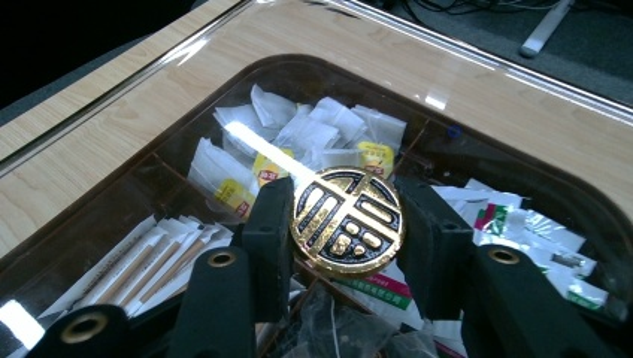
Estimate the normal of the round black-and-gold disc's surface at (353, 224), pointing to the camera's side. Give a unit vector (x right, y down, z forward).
[-0.07, -0.59, -0.81]
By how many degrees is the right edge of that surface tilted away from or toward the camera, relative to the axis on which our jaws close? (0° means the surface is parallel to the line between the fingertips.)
Toward by 4 degrees.
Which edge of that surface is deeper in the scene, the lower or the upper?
Upper.
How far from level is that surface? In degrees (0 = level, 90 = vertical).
5 degrees.
